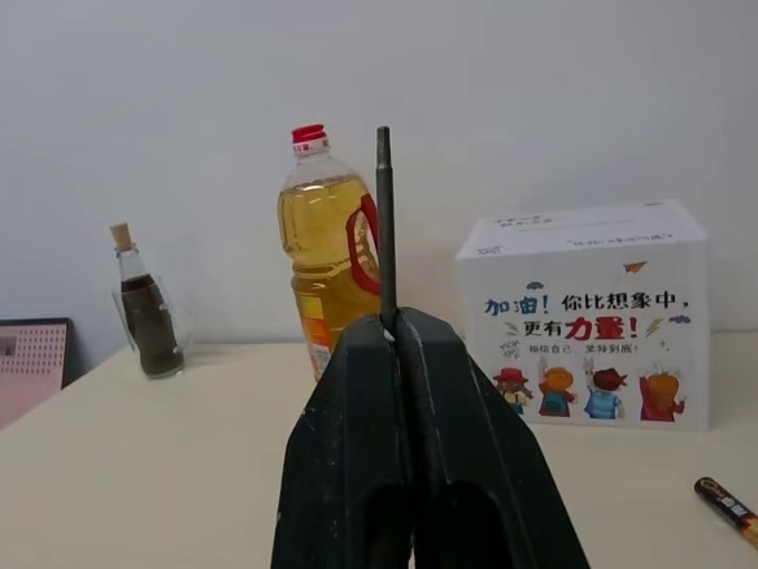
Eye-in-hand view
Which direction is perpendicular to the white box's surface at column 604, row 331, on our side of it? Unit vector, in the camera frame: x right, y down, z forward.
x=-0.31, y=0.37, z=-0.88
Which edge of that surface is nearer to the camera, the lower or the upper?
upper
